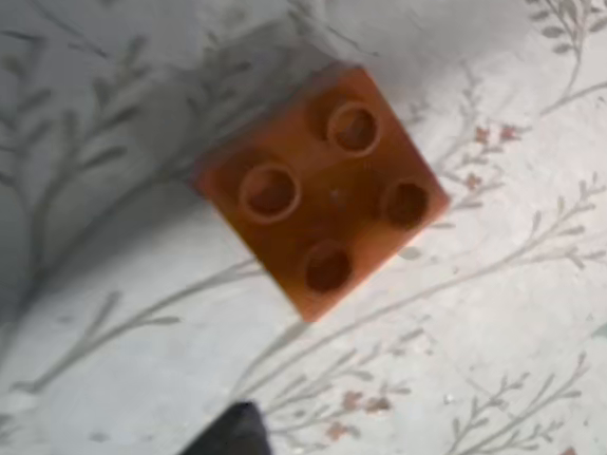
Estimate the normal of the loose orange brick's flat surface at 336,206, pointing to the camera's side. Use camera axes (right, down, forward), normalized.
x=0.00, y=0.08, z=-1.00
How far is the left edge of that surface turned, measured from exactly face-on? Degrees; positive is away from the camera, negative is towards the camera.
-2
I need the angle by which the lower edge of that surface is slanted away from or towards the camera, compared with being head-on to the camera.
away by 3°
